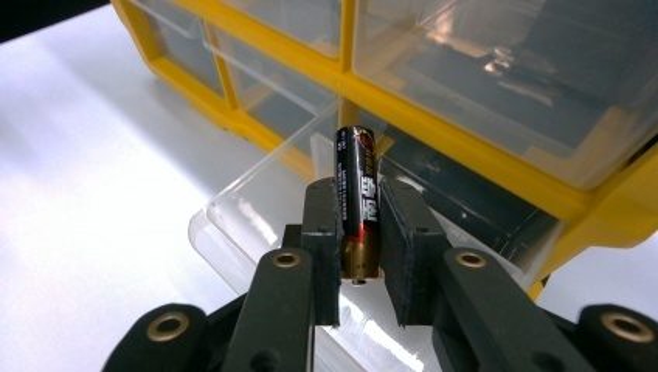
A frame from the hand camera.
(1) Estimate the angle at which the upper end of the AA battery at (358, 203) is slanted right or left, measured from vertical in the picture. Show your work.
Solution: Ends: upper (354, 126); lower (362, 281)
Result: left by 3°
